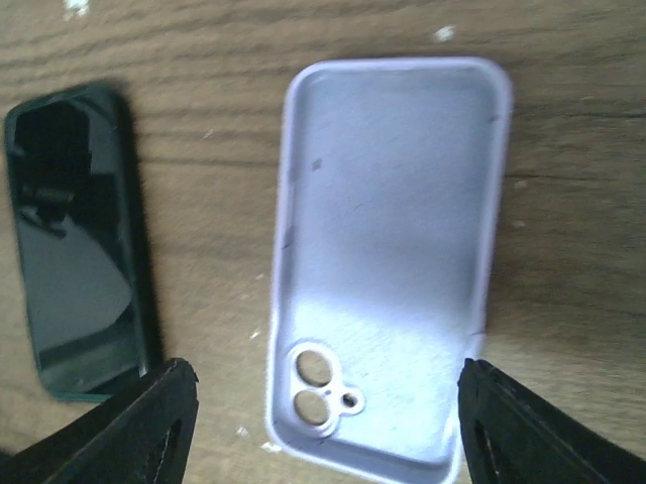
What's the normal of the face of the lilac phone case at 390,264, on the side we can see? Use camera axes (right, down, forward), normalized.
(-0.27, 0.10, -0.96)

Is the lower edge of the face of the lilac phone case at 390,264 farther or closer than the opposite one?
farther

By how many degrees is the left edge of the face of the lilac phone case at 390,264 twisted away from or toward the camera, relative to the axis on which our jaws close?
15 deg away

